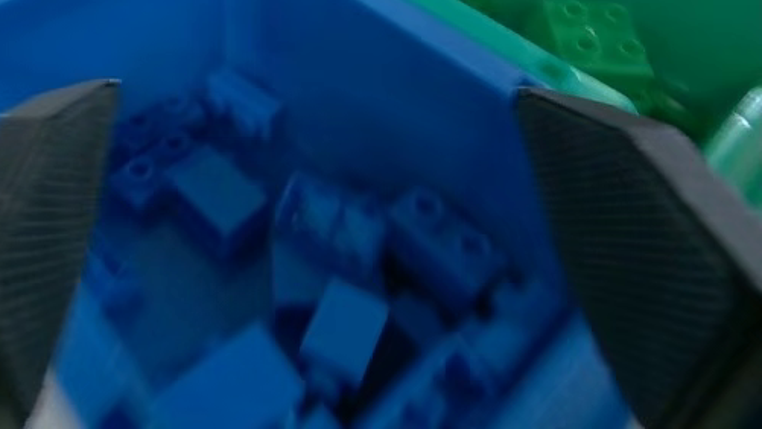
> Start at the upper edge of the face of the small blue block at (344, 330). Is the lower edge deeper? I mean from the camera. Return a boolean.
False
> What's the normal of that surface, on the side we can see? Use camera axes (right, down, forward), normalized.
x=0.15, y=-0.59, z=-0.79
